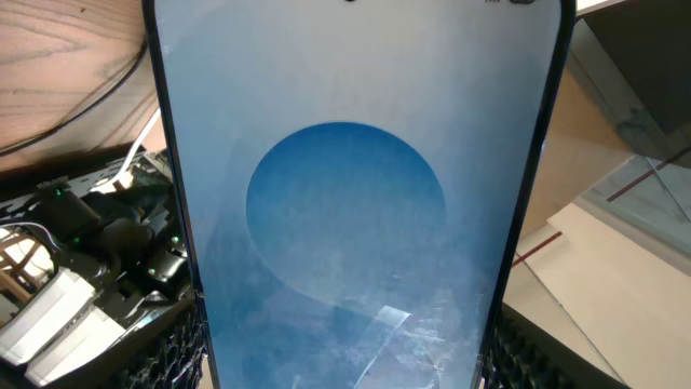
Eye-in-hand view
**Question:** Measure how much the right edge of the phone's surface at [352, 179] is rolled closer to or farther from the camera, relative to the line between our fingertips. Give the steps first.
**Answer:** Normal (right, down, forward): (-0.04, 0.35, -0.94)
Line between the fingertips: (1.00, 0.01, -0.01)
Result: Closer to the camera by 2 degrees.

